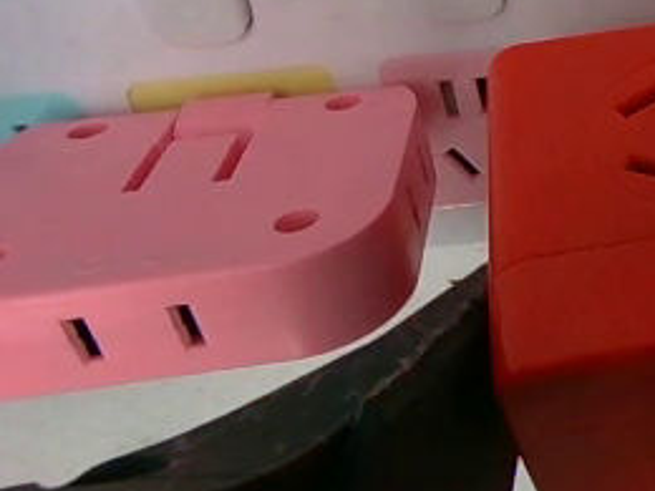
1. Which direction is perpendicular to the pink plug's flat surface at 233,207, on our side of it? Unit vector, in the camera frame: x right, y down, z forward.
(-0.25, -0.81, -0.52)
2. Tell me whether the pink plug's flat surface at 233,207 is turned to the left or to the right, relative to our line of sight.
left
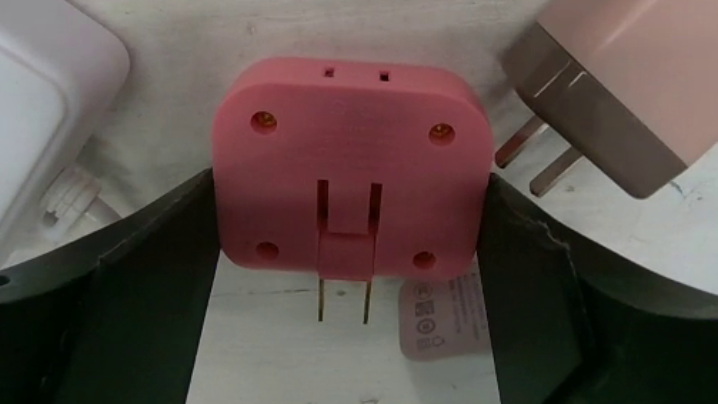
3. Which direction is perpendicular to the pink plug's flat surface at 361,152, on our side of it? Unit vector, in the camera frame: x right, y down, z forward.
(-0.04, 0.56, -0.83)
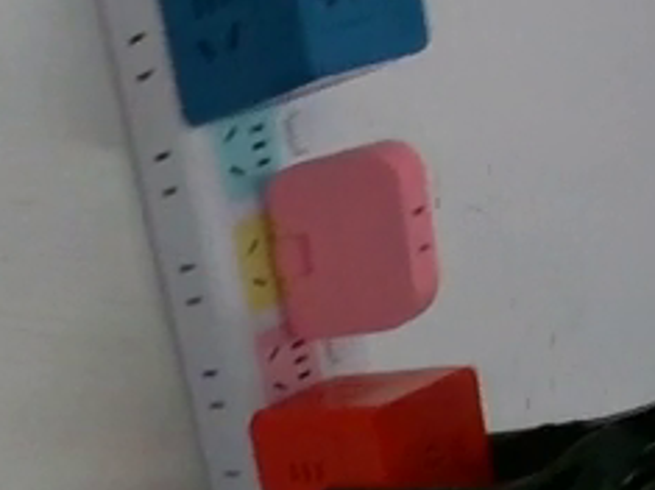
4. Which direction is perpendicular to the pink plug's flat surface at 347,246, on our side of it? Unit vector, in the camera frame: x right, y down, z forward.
(-0.51, 0.14, -0.85)
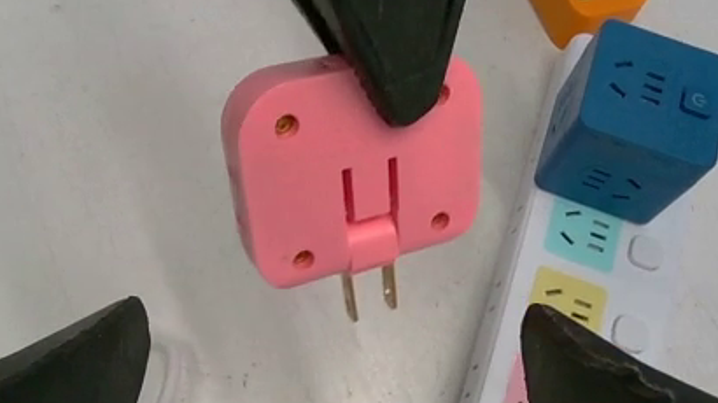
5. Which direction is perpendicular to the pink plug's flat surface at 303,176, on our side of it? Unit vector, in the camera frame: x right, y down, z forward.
(0.40, 0.40, -0.83)
